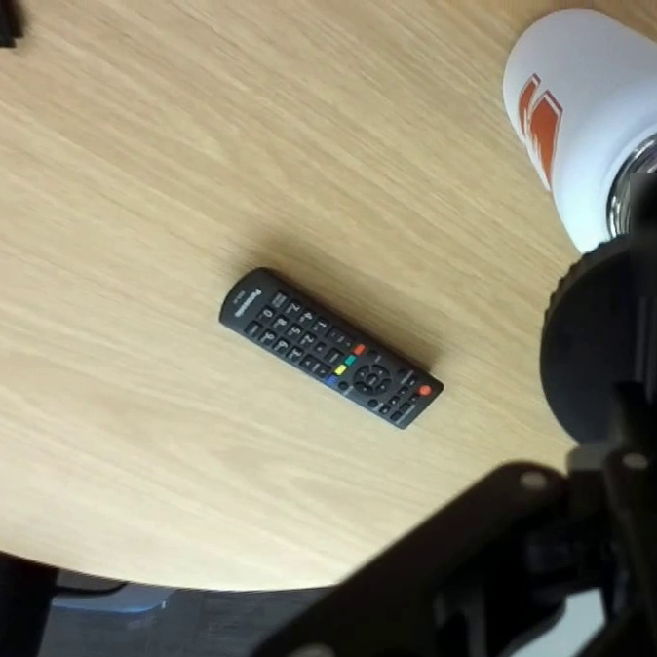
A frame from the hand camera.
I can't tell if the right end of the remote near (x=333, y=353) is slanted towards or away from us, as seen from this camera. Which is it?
Away from us
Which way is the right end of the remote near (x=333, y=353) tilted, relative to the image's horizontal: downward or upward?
Downward
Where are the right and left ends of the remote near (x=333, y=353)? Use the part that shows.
(x=427, y=412) and (x=231, y=288)
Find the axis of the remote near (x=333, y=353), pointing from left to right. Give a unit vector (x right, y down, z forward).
x=0.80, y=0.54, z=0.25
